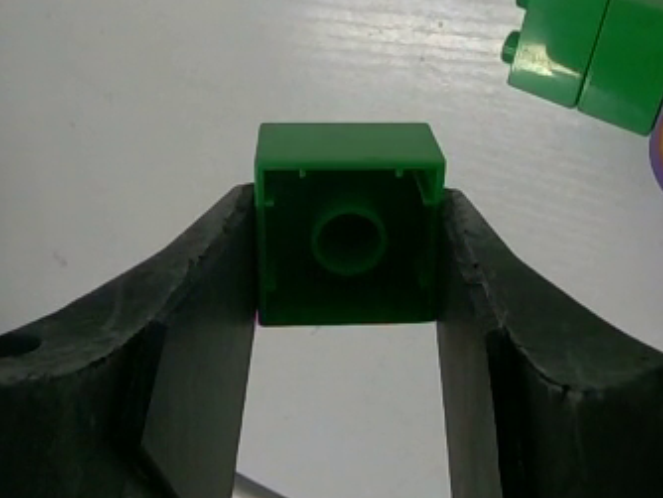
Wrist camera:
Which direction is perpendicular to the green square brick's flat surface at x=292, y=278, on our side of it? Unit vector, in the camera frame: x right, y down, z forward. [0.04, 0.33, -0.94]
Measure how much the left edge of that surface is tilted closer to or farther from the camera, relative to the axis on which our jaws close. closer by 6°
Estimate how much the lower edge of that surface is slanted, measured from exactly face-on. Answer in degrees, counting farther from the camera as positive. 22
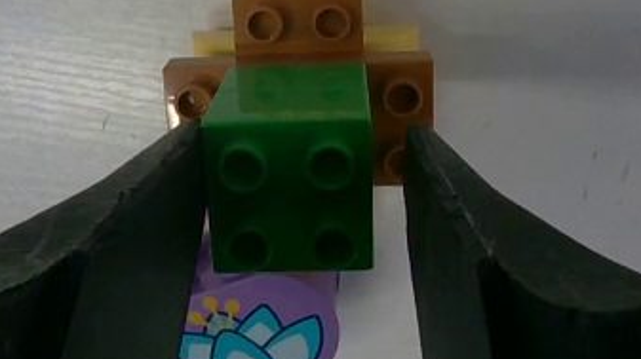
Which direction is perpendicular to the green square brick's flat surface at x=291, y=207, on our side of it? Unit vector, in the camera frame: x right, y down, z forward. [-0.01, 0.39, -0.92]
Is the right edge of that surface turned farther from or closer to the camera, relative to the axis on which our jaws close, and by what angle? farther by 1°
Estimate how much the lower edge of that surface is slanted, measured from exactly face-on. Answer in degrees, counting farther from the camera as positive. 25
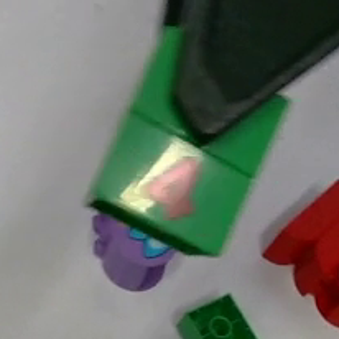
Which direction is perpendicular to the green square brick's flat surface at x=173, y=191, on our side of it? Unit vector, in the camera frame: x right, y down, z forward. [0.19, -0.03, -0.98]
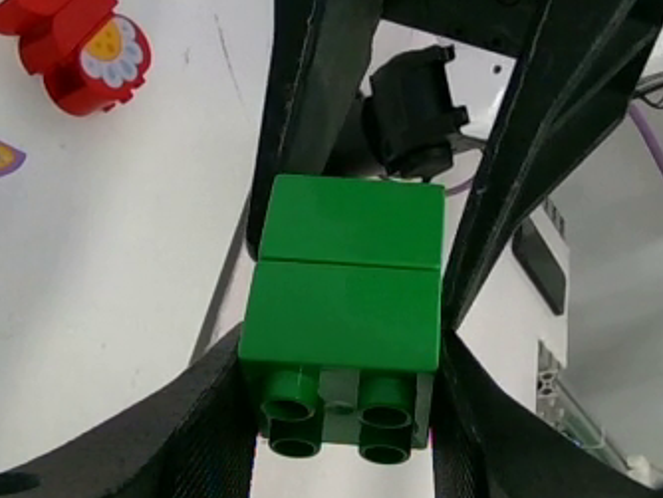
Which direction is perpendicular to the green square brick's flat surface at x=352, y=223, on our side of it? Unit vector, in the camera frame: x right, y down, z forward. [-0.03, -0.58, -0.81]
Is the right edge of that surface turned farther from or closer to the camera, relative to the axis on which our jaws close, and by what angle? farther by 1°
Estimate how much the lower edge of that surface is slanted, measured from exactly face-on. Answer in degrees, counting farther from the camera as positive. -37
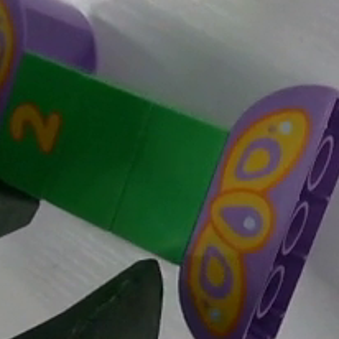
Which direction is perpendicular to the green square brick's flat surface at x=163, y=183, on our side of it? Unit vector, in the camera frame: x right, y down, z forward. [-0.44, -0.01, -0.90]
